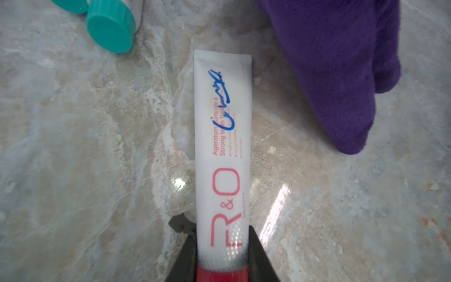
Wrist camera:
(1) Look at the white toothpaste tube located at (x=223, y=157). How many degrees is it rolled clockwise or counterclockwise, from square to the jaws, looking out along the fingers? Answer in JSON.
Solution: {"direction": "CCW", "degrees": 1}
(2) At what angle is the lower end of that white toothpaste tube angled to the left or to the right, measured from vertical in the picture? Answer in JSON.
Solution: {"direction": "right", "degrees": 1}
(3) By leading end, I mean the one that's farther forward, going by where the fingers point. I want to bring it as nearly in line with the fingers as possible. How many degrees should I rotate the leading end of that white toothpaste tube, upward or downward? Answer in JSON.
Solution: {"turn": "down", "degrees": 52}
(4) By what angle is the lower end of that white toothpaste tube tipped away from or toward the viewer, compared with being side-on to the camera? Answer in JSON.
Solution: {"direction": "toward", "degrees": 9}
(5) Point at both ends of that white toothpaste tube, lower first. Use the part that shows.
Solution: (x=225, y=281) and (x=221, y=49)
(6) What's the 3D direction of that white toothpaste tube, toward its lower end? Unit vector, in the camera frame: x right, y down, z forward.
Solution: [0.02, 0.98, -0.20]
